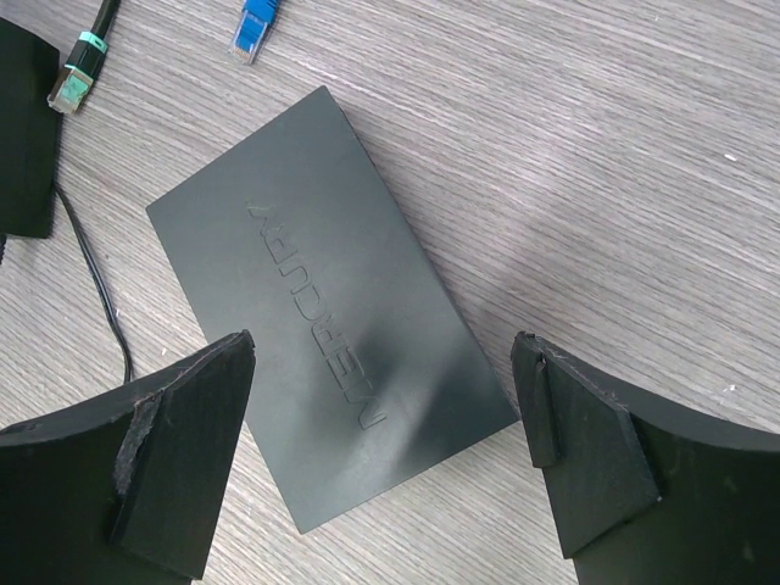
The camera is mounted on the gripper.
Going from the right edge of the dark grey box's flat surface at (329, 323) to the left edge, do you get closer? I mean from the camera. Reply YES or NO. NO
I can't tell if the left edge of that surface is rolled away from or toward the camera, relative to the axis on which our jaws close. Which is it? away
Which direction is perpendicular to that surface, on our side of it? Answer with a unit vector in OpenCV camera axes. (-0.22, -0.08, -0.97)
